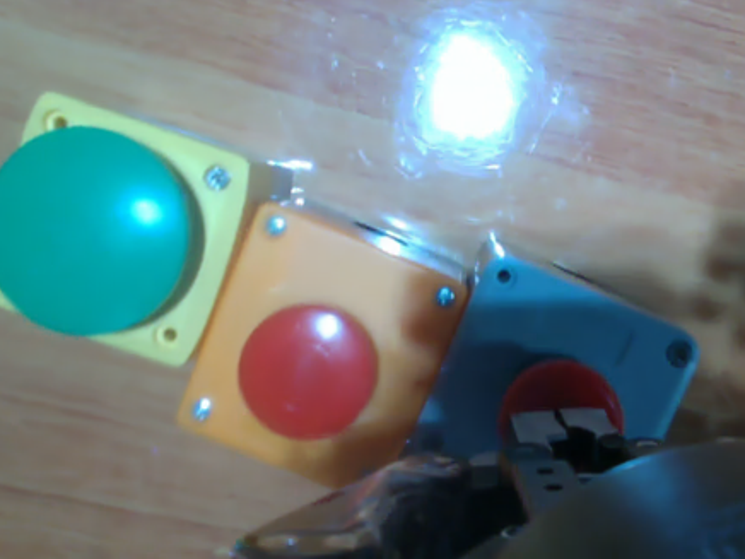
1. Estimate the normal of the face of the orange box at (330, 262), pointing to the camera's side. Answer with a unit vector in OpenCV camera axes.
x=-0.12, y=0.07, z=-0.99
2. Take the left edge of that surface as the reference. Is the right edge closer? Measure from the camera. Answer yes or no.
Yes
